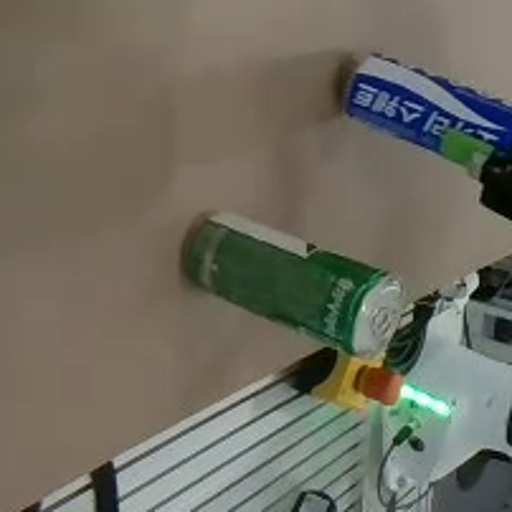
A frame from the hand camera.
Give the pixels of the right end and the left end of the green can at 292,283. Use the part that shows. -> 397,326 and 188,238
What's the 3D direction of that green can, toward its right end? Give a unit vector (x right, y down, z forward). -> [0.76, 0.31, -0.57]
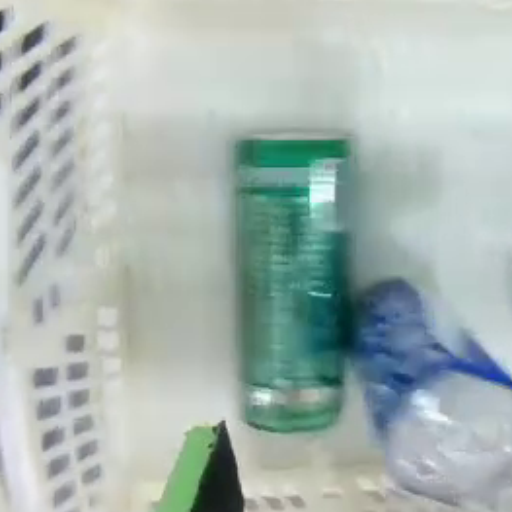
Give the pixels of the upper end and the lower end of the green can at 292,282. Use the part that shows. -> 295,135 and 293,430
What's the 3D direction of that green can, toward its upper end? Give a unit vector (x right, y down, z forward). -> [0.00, -0.98, -0.18]
